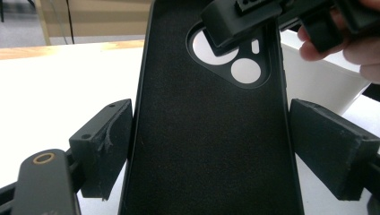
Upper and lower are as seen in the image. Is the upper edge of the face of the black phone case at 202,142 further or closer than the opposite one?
Further
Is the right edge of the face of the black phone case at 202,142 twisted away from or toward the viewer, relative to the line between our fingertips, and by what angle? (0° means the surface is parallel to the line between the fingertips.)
0 degrees
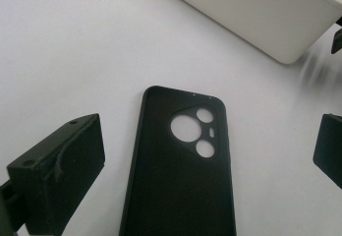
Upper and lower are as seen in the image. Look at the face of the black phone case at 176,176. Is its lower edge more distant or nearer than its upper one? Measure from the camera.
Nearer
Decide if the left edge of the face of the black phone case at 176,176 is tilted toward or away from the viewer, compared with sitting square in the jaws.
Toward
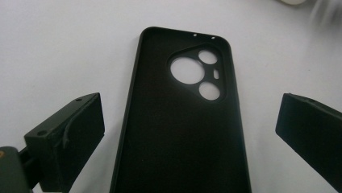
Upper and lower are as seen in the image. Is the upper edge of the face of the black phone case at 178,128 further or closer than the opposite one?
Further
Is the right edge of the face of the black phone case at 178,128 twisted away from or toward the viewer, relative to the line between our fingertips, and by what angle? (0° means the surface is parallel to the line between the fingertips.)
9 degrees away
